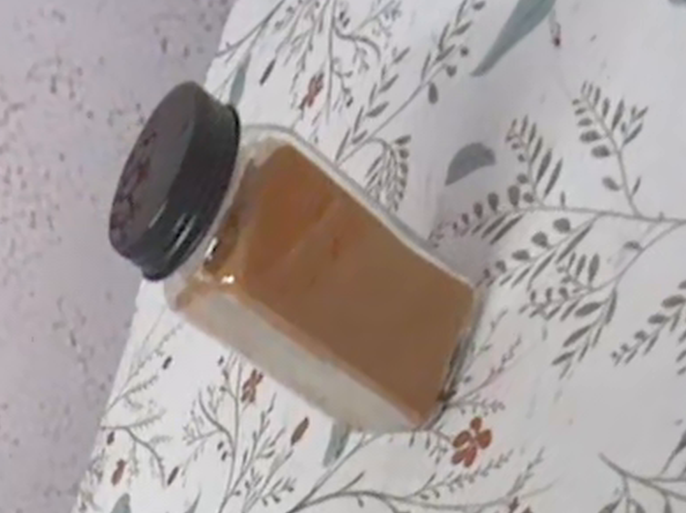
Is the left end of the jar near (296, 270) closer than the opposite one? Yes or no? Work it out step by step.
Ends: left (133, 146); right (452, 388)
Axis, right to left (right, down, forward): (-0.75, -0.51, -0.42)
Result: Yes

